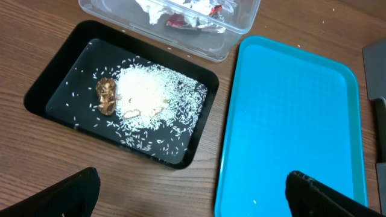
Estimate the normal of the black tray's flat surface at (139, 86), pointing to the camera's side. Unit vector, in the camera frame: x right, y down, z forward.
x=0.20, y=-0.28, z=-0.94
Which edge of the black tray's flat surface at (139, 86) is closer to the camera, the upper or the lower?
lower
